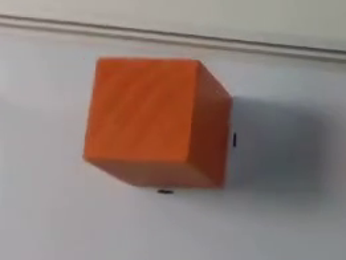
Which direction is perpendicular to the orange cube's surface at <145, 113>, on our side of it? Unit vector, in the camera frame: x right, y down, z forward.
[-0.36, -0.30, -0.88]
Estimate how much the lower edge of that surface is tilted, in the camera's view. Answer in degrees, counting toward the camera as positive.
20
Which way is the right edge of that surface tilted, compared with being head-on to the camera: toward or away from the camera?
Toward
